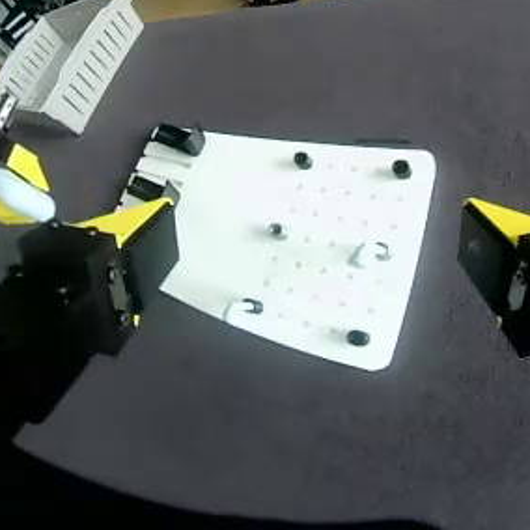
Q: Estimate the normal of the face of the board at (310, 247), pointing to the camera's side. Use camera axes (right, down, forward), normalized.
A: x=-0.49, y=-0.23, z=-0.84
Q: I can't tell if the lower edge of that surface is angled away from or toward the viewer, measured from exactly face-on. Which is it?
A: Toward
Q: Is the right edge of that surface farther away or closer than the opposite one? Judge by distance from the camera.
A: Closer
